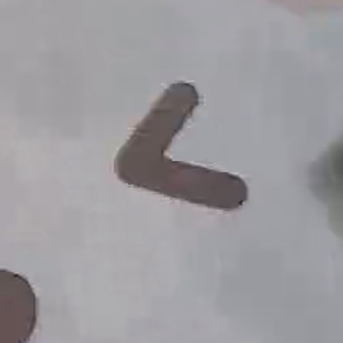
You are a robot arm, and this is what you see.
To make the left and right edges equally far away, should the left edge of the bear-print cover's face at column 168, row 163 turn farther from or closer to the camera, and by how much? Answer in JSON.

{"turn": "farther", "degrees": 6}

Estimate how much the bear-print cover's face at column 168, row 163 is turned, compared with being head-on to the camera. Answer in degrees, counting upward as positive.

39

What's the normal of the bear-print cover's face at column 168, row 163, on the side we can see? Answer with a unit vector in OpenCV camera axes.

[0.08, -0.62, -0.78]

